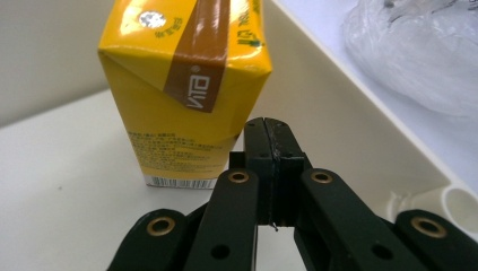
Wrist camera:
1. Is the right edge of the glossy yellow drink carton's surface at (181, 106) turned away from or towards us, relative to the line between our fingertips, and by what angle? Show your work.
Normal (right, down, forward): x=0.01, y=0.88, z=-0.47
Line between the fingertips: x=1.00, y=0.00, z=0.00
Result: 1 degree away from us.
